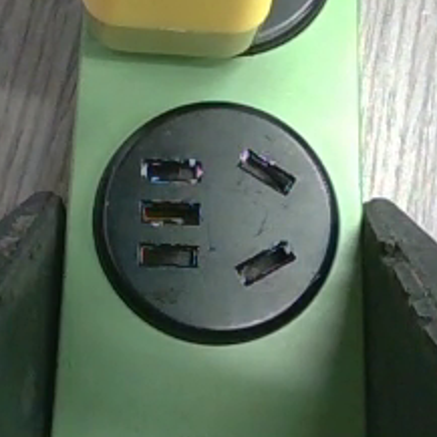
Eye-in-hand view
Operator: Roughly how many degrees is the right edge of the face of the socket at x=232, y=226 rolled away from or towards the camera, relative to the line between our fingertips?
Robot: 3 degrees away
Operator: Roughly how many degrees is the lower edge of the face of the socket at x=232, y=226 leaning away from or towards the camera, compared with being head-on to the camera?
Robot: 9 degrees towards
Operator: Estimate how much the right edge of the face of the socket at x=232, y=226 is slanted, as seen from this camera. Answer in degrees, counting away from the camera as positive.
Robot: 4
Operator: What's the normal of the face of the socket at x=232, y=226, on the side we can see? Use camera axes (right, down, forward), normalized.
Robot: [0.05, -0.17, -0.98]
